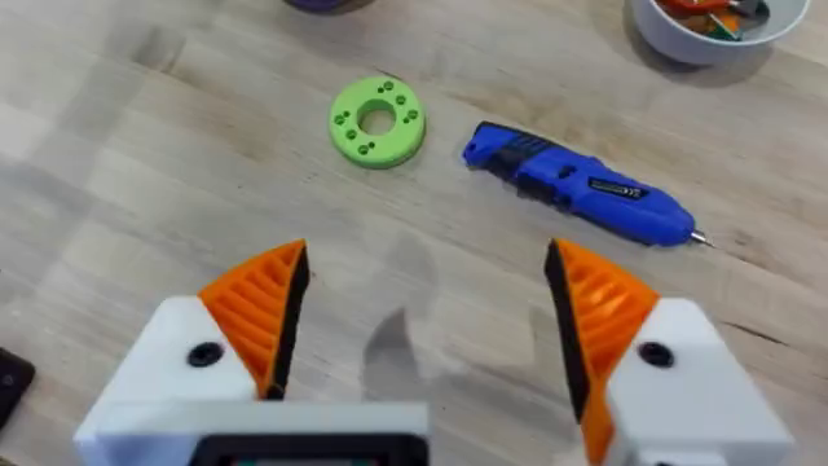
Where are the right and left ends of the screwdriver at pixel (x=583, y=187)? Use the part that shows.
(x=711, y=246) and (x=470, y=136)
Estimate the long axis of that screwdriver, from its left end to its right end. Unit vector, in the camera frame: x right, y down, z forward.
(0.88, 0.45, -0.18)
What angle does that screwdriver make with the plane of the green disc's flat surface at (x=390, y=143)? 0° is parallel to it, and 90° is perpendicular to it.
2 degrees
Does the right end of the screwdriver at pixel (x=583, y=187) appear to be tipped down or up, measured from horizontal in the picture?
down
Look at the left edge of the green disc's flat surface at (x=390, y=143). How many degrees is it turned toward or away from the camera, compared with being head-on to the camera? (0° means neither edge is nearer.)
5 degrees away
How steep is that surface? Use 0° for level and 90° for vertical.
1 degree
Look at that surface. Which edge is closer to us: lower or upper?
lower
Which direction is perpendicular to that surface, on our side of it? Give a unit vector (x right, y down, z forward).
(-0.03, -0.23, -0.97)
